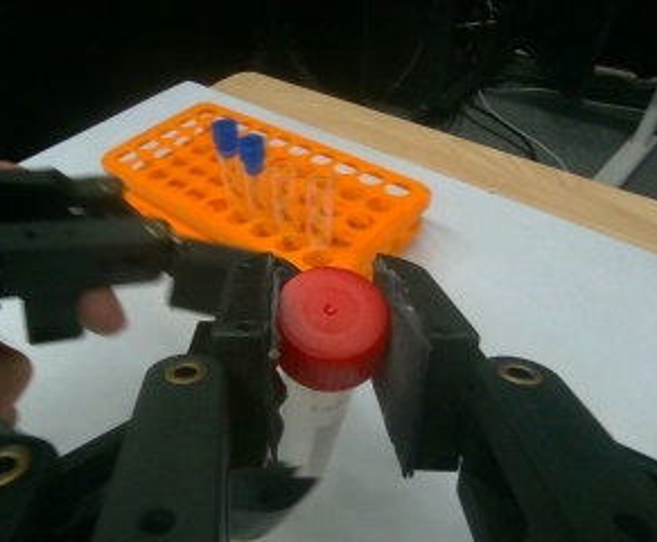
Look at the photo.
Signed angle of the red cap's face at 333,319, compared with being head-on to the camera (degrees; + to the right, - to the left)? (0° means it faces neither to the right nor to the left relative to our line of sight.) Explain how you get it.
Normal (right, down, forward): x=0.07, y=-0.66, z=-0.74
Result: 6
